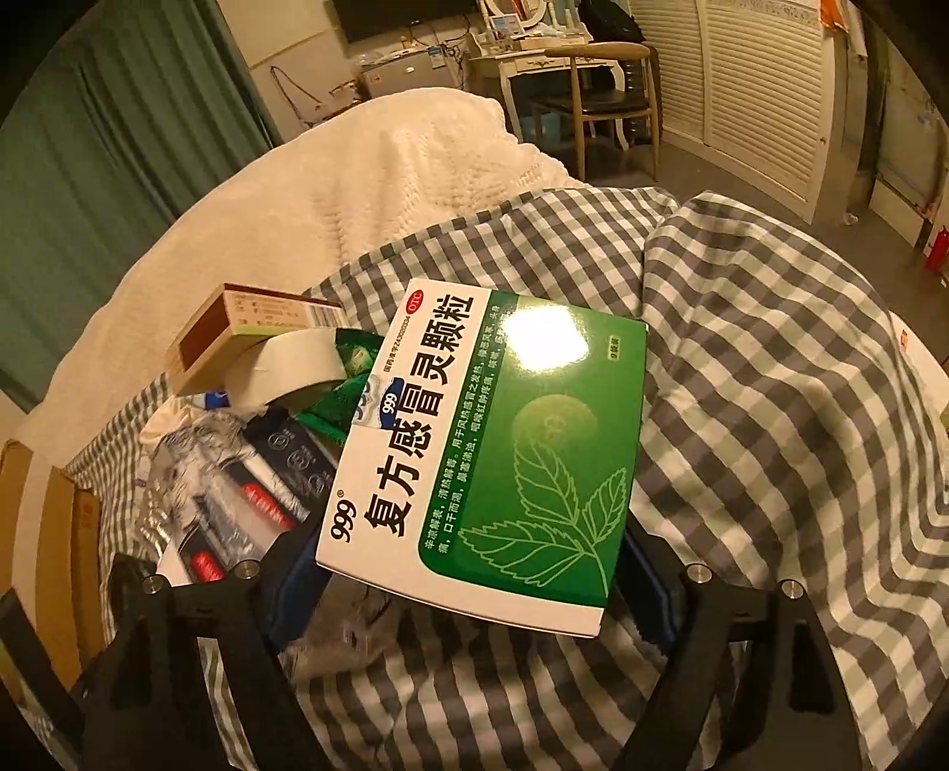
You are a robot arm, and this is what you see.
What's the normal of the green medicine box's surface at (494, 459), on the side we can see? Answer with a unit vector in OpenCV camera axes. (-0.06, -0.39, -0.92)
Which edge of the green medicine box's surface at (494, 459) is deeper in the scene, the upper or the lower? the upper edge
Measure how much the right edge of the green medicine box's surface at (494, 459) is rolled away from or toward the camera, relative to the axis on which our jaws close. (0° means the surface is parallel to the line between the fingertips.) toward the camera by 4 degrees
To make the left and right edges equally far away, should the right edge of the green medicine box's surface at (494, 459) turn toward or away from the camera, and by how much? 0 degrees
